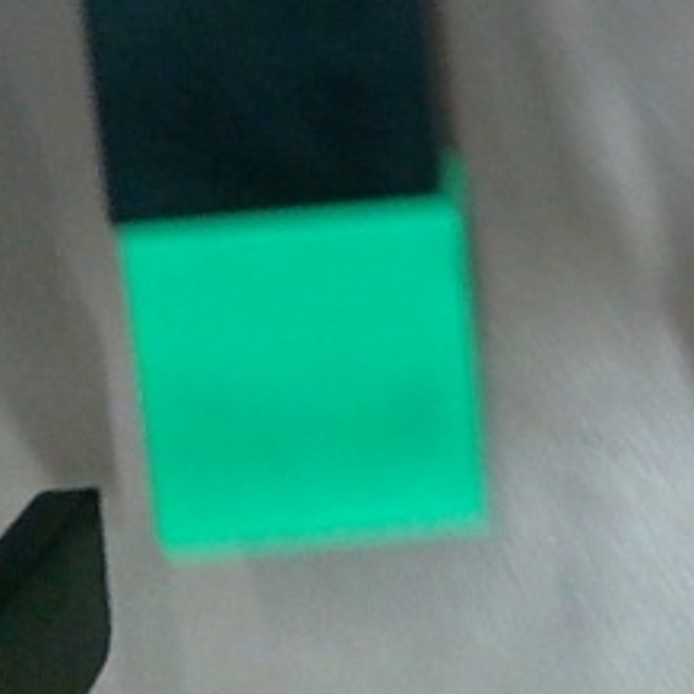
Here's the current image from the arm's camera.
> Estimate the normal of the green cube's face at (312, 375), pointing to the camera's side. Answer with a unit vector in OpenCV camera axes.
x=-0.12, y=0.29, z=-0.95
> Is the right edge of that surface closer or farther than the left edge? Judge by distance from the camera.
closer
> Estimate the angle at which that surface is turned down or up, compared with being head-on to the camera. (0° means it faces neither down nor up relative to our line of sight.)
down by 18 degrees
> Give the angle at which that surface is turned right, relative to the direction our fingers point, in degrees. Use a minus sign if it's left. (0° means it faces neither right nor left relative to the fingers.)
2
